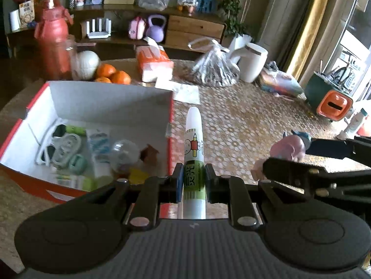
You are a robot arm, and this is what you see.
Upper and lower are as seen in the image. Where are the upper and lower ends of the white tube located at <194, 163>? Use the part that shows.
<193, 106> and <195, 219>

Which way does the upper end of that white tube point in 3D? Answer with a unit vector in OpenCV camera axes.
[0.02, -0.79, 0.61]

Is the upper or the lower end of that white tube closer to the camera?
the lower end

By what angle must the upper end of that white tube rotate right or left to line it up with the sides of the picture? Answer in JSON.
{"turn": "right", "degrees": 1}

